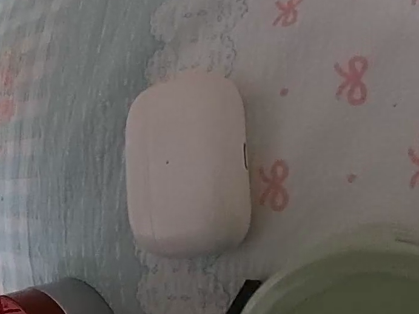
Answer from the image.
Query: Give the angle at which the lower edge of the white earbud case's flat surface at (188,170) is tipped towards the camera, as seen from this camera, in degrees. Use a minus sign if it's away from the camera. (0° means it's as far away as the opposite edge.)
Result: 6
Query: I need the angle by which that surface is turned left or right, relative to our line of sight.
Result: 18° left
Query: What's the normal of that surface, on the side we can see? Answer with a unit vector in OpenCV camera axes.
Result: [-0.26, -0.13, -0.96]
